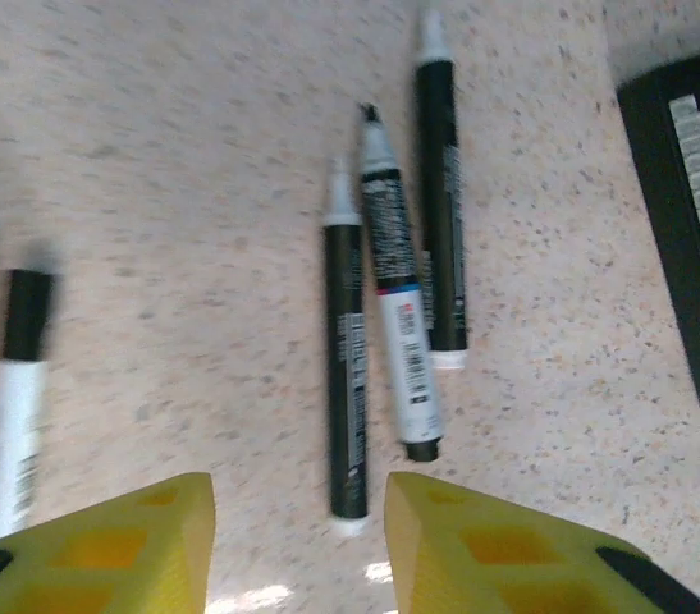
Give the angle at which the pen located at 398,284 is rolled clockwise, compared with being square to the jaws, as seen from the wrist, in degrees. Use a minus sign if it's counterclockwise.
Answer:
-10
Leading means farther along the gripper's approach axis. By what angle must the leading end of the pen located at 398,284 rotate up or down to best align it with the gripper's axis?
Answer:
Turn it 65° down
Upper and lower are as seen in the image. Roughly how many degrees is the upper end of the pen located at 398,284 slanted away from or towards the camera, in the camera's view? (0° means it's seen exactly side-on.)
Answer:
0°
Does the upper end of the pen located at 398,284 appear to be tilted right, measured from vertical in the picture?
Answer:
Nope
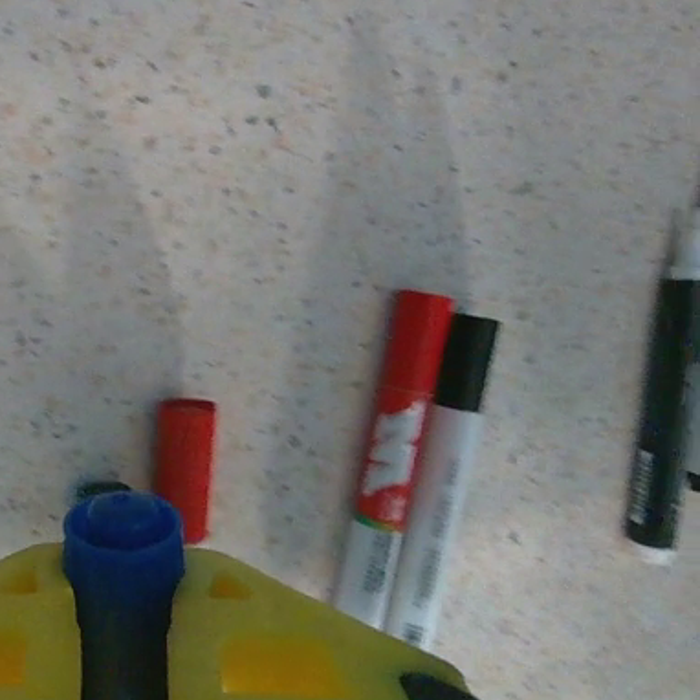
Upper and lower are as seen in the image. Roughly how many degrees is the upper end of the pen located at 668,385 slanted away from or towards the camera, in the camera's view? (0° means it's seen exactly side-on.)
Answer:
6° towards the camera
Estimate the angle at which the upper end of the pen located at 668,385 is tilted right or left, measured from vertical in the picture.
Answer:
7° right
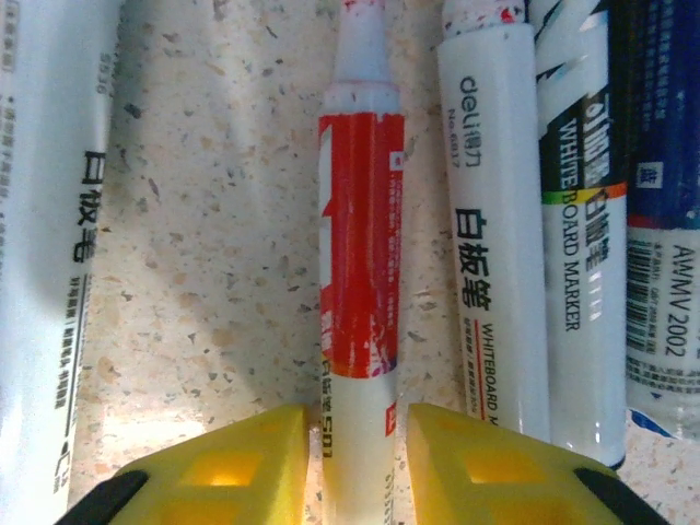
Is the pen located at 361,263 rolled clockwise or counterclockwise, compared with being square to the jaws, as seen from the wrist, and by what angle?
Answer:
0°
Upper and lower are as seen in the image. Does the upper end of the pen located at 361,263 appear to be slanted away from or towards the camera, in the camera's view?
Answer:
Towards the camera
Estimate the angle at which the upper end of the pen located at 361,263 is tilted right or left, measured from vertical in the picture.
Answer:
0°
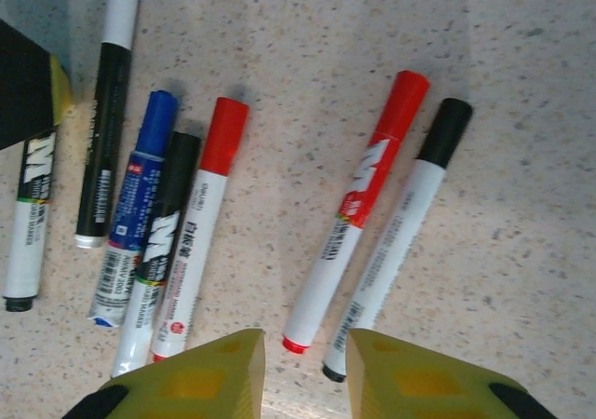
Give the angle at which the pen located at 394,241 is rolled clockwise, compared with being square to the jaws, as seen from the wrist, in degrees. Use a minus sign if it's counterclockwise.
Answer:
27
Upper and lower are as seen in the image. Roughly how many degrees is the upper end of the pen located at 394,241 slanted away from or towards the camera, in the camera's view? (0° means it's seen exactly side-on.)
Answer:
3° towards the camera
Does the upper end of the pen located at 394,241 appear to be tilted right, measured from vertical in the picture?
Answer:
Yep
